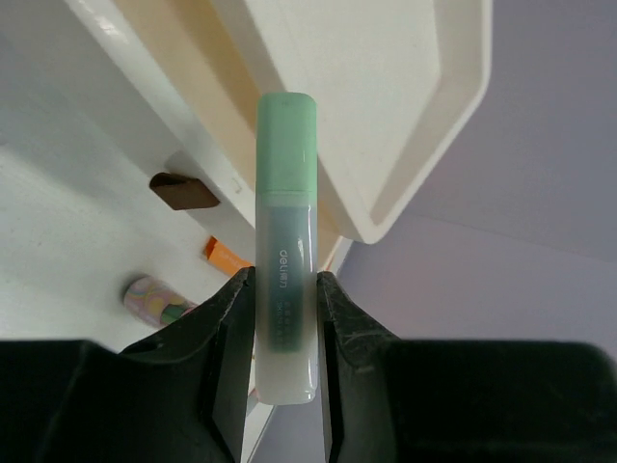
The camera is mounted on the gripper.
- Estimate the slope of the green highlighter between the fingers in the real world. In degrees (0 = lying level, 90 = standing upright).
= 14°
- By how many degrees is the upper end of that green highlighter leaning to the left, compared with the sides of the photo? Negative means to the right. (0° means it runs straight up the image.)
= 0
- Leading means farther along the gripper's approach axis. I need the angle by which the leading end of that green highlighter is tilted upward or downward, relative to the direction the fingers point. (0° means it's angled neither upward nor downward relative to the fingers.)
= Up by 39°
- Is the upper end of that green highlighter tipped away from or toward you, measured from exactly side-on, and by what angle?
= Toward by 2°
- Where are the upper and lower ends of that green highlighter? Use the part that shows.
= x=285, y=92 and x=283, y=404
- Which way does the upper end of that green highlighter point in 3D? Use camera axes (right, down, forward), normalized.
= [0.01, -1.00, 0.01]
